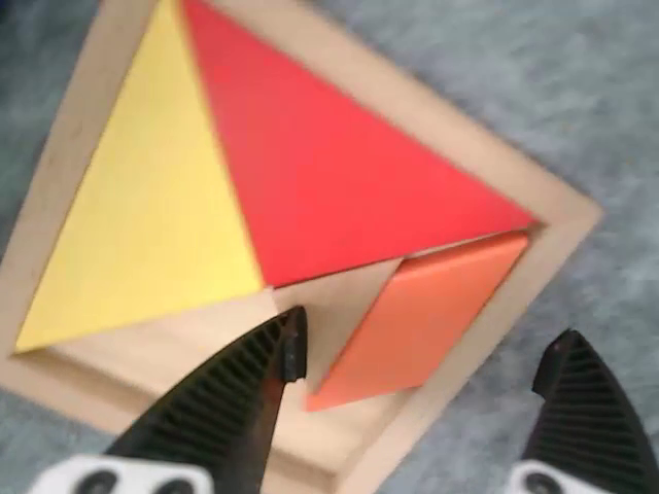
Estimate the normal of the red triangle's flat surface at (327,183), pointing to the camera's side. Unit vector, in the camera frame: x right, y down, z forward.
(-0.01, 0.36, -0.93)
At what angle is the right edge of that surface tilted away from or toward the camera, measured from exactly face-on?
Toward the camera by 1 deg.
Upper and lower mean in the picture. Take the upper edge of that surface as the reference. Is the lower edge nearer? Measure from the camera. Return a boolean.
False
